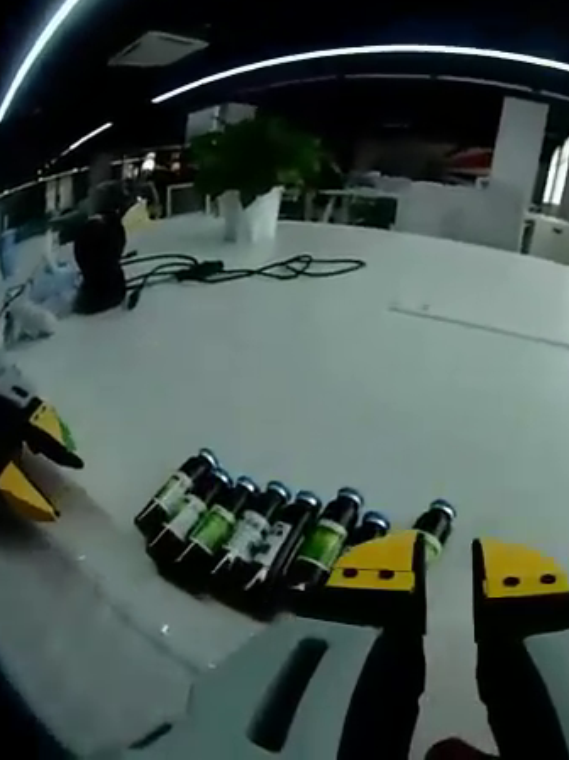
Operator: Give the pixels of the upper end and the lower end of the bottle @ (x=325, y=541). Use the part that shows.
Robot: (x=356, y=490) and (x=294, y=591)
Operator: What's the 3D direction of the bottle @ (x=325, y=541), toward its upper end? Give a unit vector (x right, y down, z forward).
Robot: (0.59, -0.44, 0.67)
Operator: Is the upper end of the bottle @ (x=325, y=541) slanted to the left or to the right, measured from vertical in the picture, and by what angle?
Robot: 31° to the right.
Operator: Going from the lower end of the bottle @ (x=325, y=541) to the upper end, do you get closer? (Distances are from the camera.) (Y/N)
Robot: N
